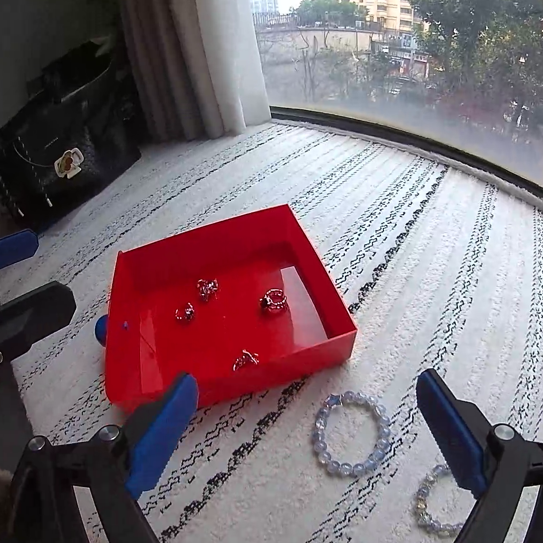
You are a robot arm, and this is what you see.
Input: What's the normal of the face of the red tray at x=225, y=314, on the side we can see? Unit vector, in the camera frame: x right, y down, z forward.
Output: x=-0.12, y=-0.67, z=-0.73
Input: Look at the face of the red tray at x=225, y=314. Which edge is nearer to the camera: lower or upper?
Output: the lower edge
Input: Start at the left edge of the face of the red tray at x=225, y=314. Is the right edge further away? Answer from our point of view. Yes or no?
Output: no
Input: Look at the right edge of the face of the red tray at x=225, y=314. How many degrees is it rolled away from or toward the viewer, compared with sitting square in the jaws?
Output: 2 degrees toward the viewer
